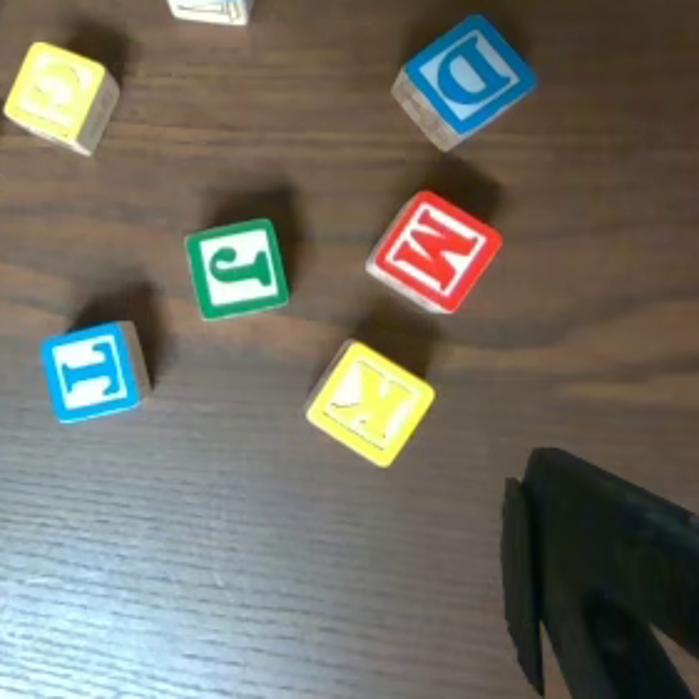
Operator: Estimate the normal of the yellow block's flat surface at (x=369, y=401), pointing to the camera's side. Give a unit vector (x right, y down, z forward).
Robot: [0.05, 0.04, -1.00]
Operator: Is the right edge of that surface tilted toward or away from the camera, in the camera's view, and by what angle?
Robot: away from the camera by 4 degrees
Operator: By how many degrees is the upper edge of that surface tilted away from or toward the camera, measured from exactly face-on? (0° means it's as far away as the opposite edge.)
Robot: toward the camera by 6 degrees
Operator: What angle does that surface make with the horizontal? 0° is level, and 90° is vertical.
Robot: 2 degrees
